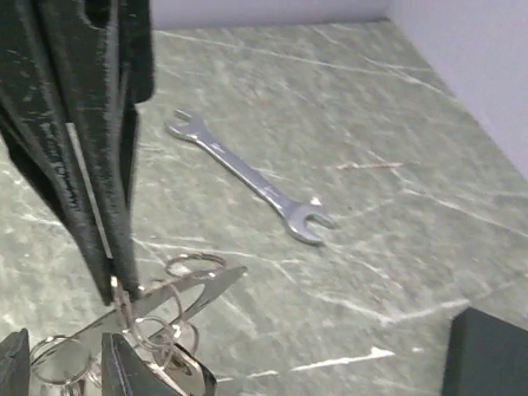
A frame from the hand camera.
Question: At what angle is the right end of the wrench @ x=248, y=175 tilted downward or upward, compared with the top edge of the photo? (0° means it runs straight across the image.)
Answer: 40 degrees down

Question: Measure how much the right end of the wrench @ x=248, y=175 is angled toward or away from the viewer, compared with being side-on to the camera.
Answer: 19 degrees toward

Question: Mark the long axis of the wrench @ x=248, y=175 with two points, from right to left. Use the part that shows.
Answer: x=326, y=240 and x=173, y=114

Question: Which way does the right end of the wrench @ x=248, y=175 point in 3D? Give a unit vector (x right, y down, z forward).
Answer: (0.72, 0.63, -0.27)

